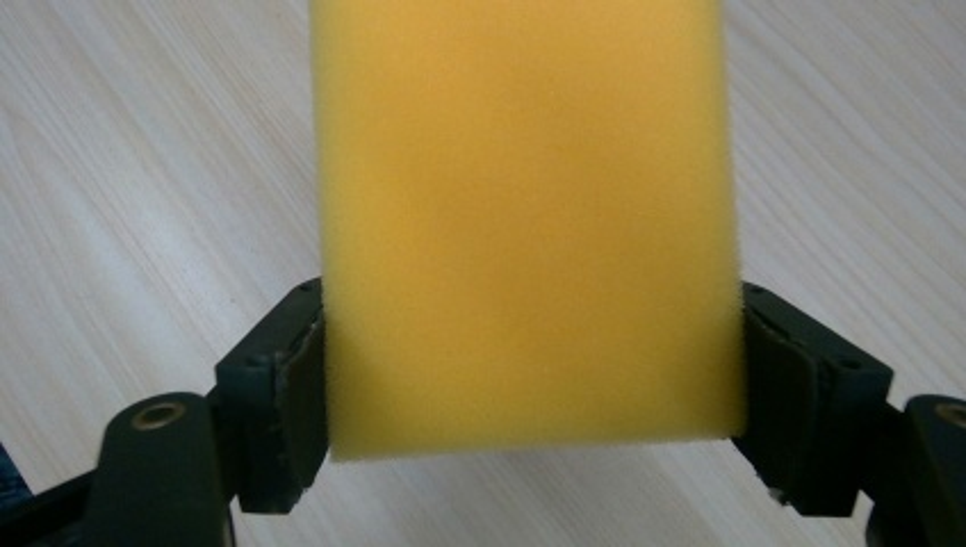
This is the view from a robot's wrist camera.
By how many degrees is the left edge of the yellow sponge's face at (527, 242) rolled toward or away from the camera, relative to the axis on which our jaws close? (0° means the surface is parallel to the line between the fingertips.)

away by 1 deg

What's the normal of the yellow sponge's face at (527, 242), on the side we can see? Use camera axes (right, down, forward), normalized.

(-0.01, -0.01, -1.00)

